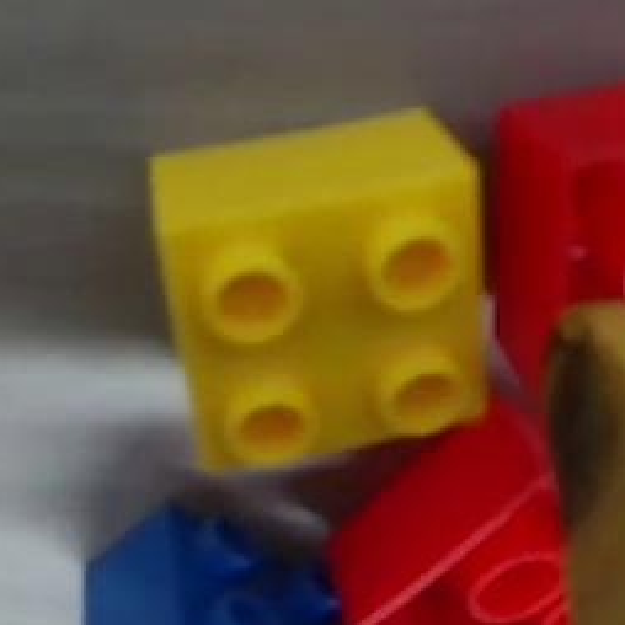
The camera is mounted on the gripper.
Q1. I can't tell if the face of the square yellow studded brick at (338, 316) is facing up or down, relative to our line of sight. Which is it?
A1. Down.

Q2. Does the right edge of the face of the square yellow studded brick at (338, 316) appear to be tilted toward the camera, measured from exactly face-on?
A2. Nope.

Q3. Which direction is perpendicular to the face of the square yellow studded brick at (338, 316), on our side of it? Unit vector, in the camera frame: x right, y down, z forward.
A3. (0.15, 0.44, -0.88)

